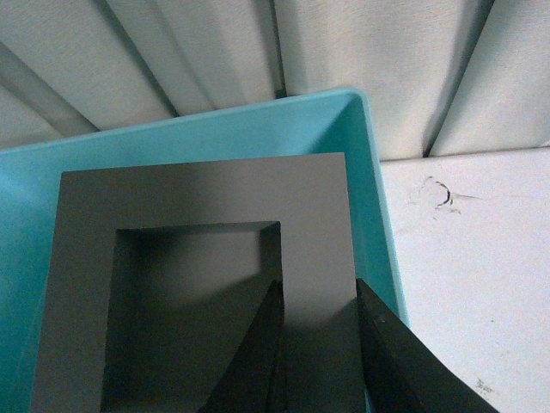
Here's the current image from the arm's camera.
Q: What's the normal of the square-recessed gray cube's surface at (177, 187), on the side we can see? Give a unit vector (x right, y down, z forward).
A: (-0.05, -0.26, -0.96)
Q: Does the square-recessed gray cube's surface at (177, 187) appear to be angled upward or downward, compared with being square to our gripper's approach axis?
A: upward
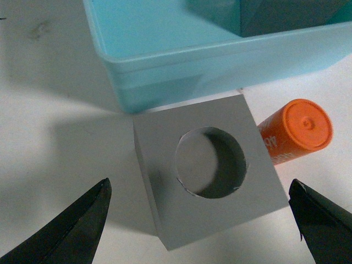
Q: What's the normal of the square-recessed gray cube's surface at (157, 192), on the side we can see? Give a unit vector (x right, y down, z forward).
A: (0.16, -0.37, -0.92)
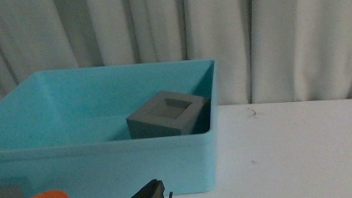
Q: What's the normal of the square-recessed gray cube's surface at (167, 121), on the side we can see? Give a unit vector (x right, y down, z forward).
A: (-0.14, -0.88, -0.46)
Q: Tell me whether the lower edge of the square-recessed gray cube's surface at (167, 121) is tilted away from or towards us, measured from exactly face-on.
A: towards us
